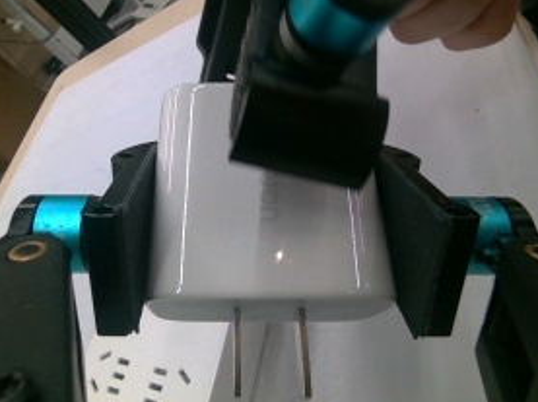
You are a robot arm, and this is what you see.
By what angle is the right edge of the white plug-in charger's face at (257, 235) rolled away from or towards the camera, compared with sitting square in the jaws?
0°

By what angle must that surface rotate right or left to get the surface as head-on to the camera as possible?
Turn it 4° left

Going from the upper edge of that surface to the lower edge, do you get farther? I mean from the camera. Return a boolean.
False

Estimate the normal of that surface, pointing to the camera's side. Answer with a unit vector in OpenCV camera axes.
[0.09, -0.46, -0.89]

